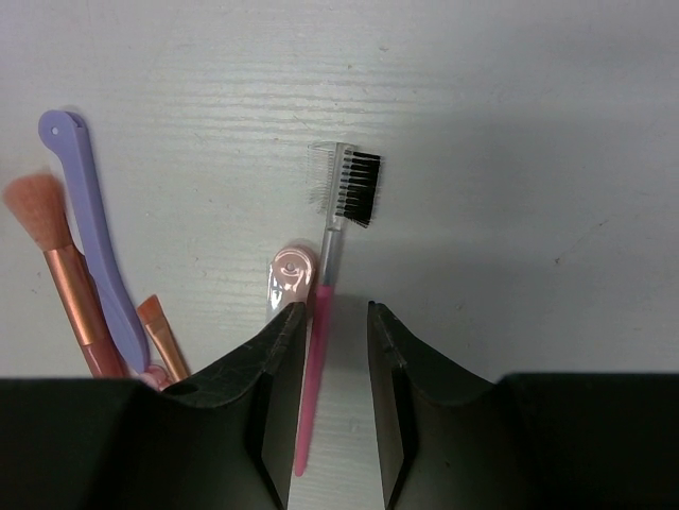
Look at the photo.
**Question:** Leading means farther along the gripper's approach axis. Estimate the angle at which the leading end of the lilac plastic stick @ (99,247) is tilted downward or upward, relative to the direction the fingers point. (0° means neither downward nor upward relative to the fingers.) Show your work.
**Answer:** Ends: upper (60,110); lower (136,373)
Axis, lower to upper (right, down, forward): x=-0.16, y=-0.96, z=-0.22
Fingers: x=0.00, y=-0.76, z=0.65
Result: up by 54°

